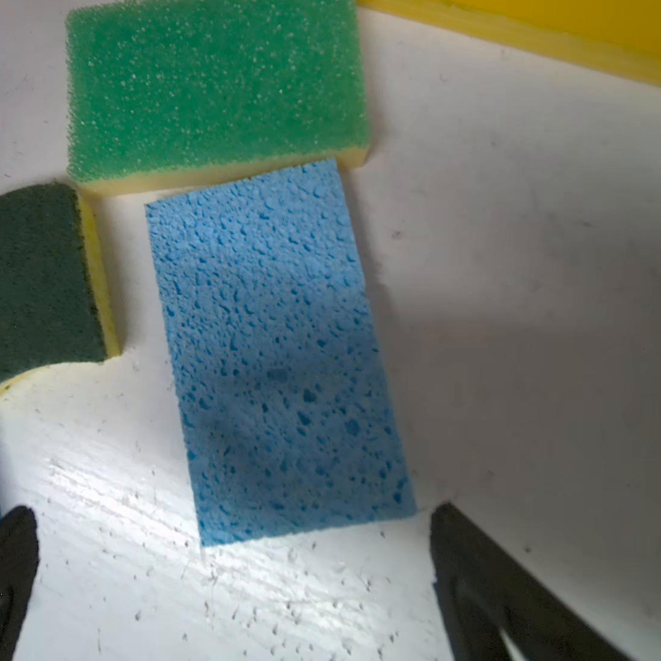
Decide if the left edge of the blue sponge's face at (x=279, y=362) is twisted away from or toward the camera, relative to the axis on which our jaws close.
Away from the camera
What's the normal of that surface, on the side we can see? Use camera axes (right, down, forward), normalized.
(0.10, -0.03, -0.99)
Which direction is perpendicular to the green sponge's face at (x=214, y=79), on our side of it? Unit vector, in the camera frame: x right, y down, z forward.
(0.09, 0.00, -1.00)
